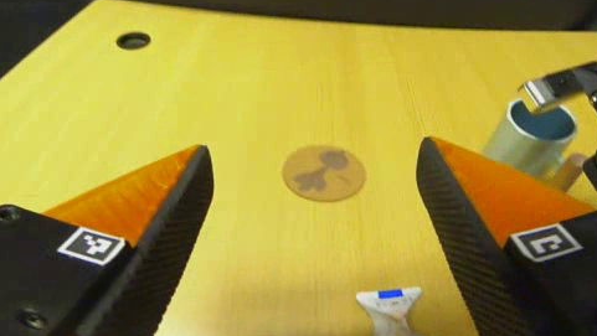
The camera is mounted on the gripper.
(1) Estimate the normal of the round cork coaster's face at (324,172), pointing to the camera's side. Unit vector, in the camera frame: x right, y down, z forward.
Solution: x=0.07, y=-0.60, z=-0.79
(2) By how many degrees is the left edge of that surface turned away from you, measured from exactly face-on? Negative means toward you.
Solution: -8
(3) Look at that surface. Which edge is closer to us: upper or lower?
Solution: Lower
